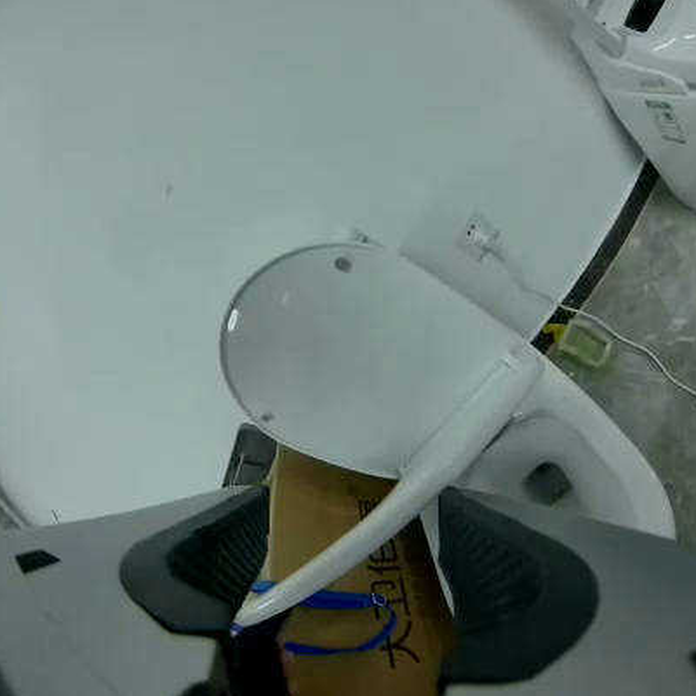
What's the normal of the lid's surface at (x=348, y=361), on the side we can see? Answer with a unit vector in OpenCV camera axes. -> (0.01, 0.47, -0.88)
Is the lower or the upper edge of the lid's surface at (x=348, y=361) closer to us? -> Upper
